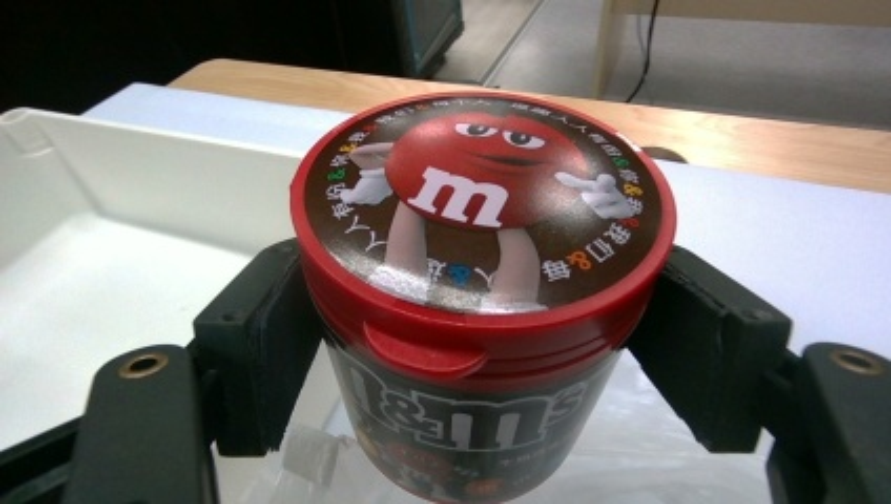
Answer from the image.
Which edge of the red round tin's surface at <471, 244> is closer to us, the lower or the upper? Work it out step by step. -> Normal (right, down, forward): (0.00, -0.64, -0.77)
Result: lower
